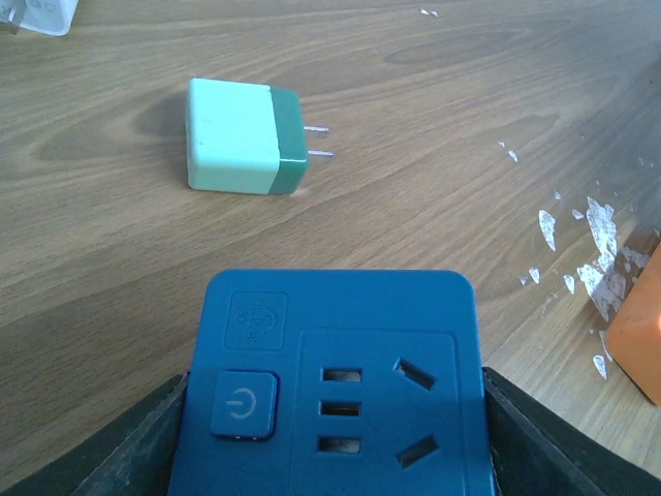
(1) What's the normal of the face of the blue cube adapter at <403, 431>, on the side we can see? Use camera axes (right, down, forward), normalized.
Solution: [-0.05, -0.43, -0.90]
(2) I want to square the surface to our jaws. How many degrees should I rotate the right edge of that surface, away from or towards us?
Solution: Turn it away from us by 3 deg
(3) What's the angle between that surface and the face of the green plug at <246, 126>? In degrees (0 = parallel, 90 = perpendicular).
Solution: 23 deg
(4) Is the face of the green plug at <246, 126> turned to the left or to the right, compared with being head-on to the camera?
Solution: Right
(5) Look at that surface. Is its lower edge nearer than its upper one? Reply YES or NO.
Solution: YES
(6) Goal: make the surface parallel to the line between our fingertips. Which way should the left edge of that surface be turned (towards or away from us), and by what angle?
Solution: Turn it away from us by 20 deg
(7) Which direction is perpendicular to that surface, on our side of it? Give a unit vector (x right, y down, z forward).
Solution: [0.33, -0.37, -0.87]
